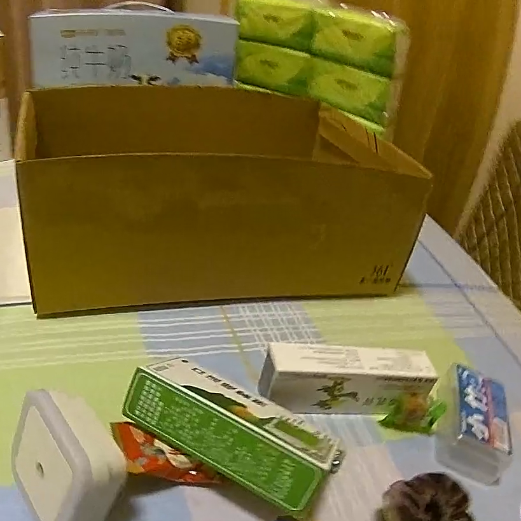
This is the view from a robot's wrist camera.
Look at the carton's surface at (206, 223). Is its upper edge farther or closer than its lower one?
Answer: Closer
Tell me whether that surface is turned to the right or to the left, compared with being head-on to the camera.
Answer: Right
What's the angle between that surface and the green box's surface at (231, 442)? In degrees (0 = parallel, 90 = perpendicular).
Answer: 55°
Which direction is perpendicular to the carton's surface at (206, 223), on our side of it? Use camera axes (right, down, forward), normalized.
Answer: x=0.35, y=0.57, z=-0.74
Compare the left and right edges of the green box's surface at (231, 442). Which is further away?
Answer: Left
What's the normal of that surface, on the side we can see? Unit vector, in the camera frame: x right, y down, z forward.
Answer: x=-0.25, y=-0.10, z=-0.96
